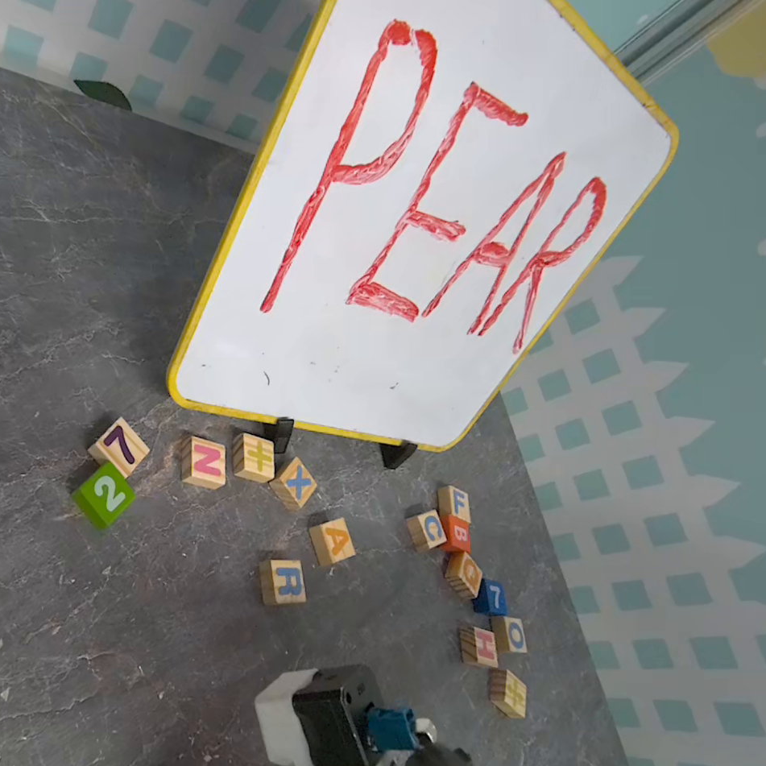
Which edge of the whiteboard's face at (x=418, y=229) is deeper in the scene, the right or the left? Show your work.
Normal (right, down, forward): [0.63, 0.52, -0.58]
Result: The right edge.
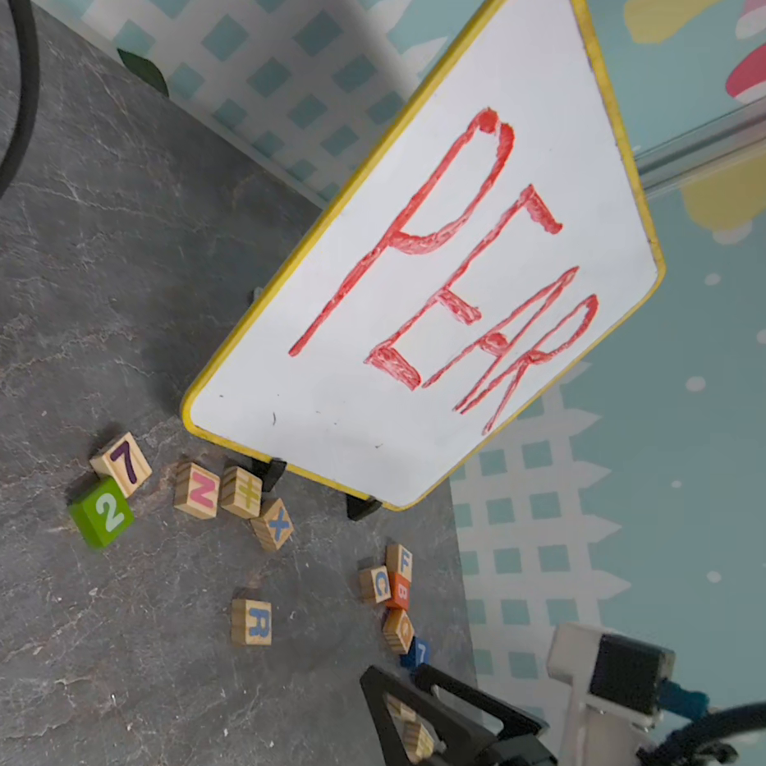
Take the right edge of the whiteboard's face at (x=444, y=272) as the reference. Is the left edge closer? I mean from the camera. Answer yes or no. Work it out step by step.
Normal (right, down, forward): [0.59, 0.62, -0.53]
Result: Yes.
